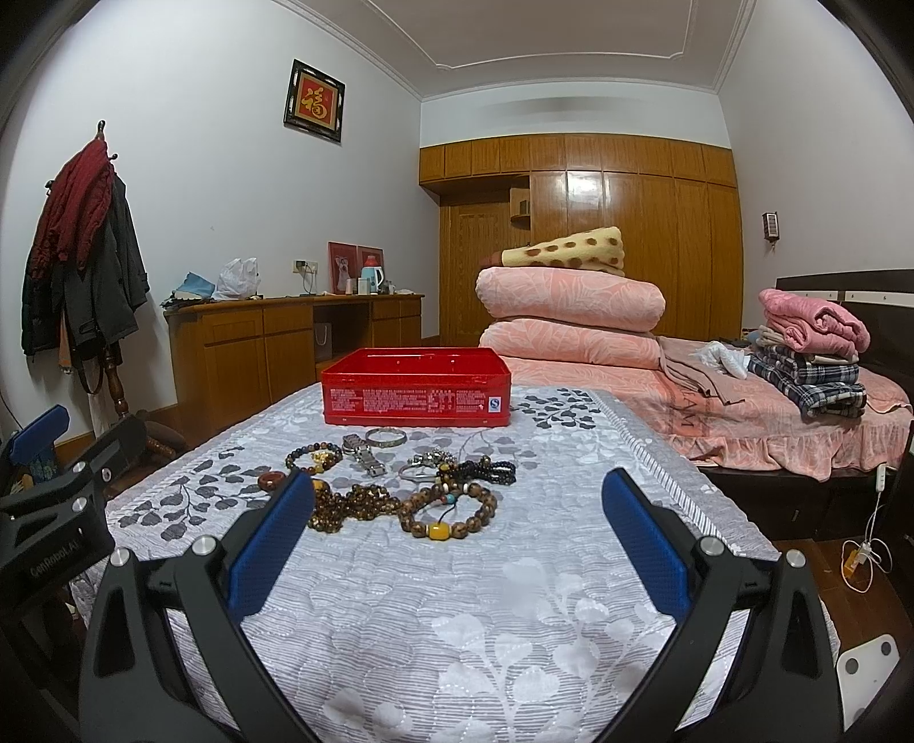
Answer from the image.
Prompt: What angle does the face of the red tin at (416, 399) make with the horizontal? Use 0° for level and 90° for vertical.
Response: 90 degrees

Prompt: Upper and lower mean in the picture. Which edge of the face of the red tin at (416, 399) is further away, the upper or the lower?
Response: Lower

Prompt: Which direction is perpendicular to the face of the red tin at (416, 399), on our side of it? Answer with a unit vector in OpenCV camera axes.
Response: [0.02, 0.19, -0.98]

